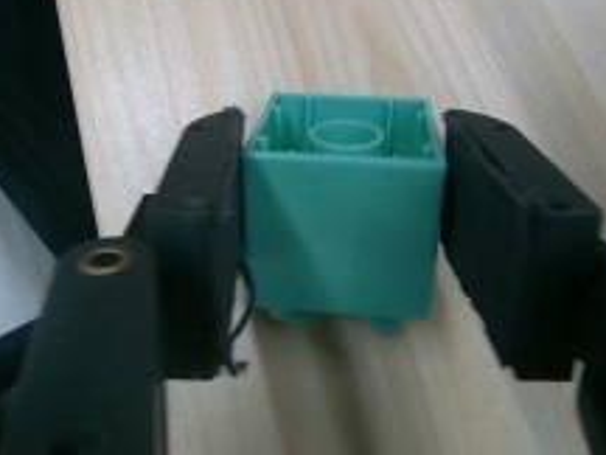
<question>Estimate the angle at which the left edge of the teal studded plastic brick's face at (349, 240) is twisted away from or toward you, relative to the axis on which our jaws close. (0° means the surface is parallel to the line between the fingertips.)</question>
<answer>5° away.</answer>
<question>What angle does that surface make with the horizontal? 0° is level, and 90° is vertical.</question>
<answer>34°.</answer>
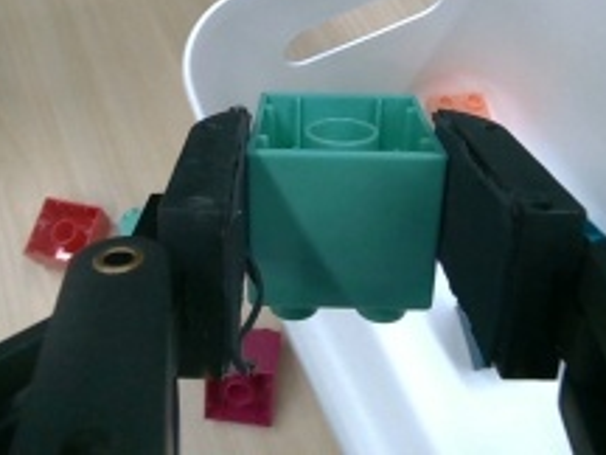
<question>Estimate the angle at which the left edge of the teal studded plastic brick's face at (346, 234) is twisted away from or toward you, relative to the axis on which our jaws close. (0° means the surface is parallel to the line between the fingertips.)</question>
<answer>9° away.</answer>
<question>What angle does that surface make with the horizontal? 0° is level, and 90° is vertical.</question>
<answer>47°.</answer>
